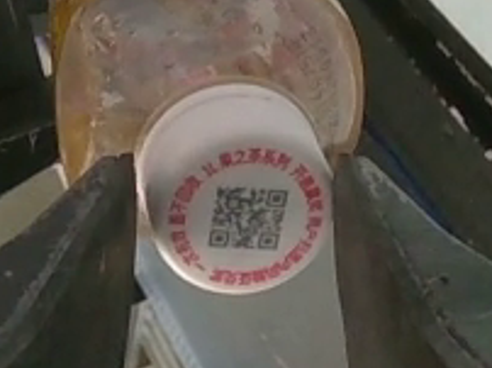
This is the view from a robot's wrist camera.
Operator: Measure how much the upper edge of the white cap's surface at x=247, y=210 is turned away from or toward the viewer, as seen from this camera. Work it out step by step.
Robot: Normal (right, down, forward): x=0.13, y=0.51, z=-0.85
Result: toward the viewer by 32°
